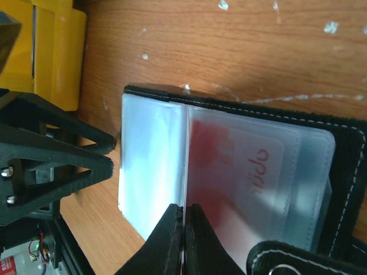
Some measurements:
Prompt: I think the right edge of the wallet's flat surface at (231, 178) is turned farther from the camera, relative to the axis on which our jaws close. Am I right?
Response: no

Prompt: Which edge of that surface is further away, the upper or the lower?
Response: lower

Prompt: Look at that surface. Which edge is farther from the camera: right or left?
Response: left

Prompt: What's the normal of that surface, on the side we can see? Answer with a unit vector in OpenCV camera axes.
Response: x=-0.71, y=0.09, z=-0.70

